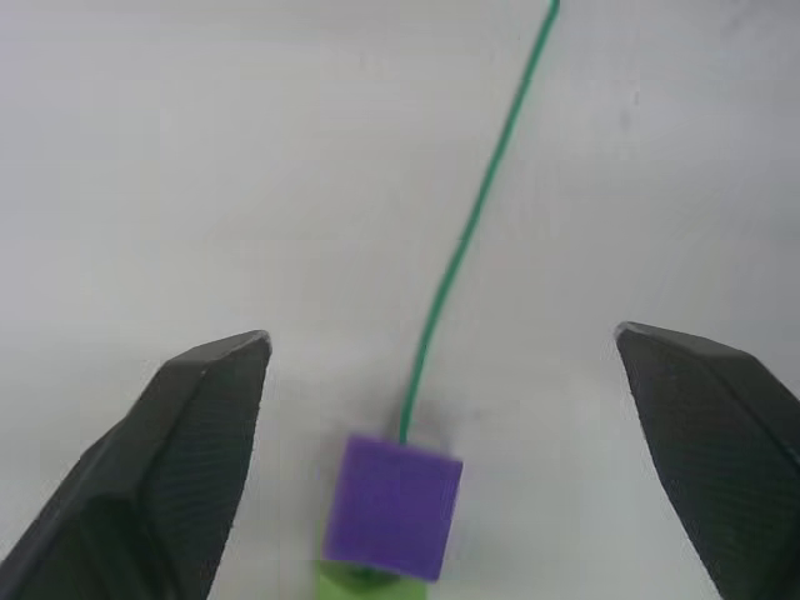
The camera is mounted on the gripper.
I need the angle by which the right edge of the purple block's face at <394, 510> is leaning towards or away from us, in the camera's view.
towards by 3°
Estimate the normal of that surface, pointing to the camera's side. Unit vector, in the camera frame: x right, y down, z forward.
(-0.05, -0.32, -0.95)
